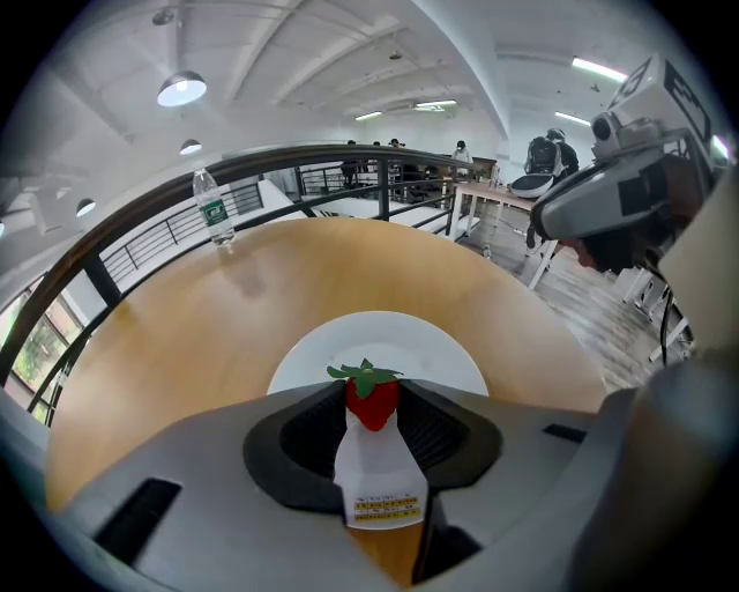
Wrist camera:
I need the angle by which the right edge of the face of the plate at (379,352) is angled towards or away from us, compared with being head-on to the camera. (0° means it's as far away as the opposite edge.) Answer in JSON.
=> {"direction": "towards", "degrees": 2}
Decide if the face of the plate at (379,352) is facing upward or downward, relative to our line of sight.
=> Up.
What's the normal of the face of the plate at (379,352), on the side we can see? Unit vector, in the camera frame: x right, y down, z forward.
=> x=-0.07, y=-0.76, z=-0.64
